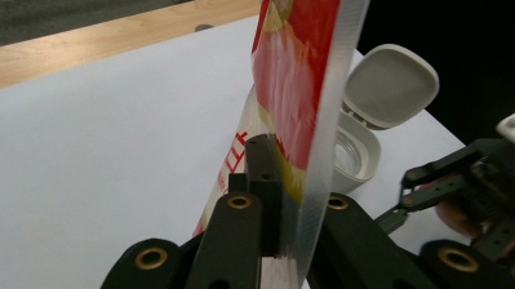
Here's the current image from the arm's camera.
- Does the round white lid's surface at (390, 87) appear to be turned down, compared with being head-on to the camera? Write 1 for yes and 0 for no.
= 1
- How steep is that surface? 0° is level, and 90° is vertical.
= 89 degrees
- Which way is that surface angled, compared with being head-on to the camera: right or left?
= Left
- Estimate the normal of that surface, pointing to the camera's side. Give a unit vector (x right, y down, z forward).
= (-0.47, 0.62, -0.63)
